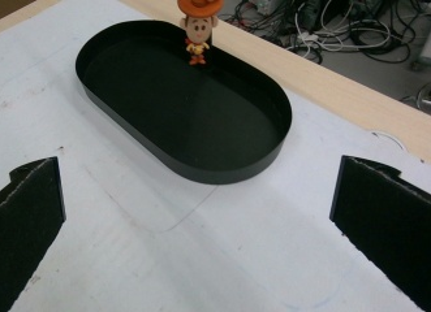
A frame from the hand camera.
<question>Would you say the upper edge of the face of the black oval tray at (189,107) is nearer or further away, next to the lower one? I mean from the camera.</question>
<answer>Further away</answer>
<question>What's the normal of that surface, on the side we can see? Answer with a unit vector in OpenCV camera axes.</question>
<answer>x=0.02, y=-0.53, z=-0.85</answer>
